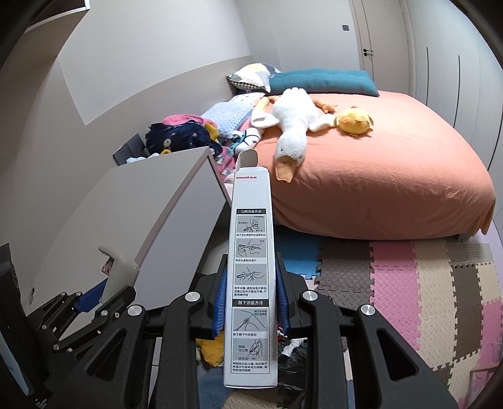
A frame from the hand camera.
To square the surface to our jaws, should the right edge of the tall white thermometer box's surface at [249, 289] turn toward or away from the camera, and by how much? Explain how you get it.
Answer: Normal (right, down, forward): x=-0.07, y=-0.61, z=-0.79
Line between the fingertips: x=1.00, y=0.00, z=0.00
Result: turn it 4° away from the camera
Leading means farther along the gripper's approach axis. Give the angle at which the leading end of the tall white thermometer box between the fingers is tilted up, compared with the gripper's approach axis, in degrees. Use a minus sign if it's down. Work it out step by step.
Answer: Ends: upper [253, 165]; lower [250, 388]
Axis, lower to upper (right, down, forward): x=0.01, y=-0.79, z=0.61
Fingers: x=0.00, y=-0.22, z=0.98
Result: 40
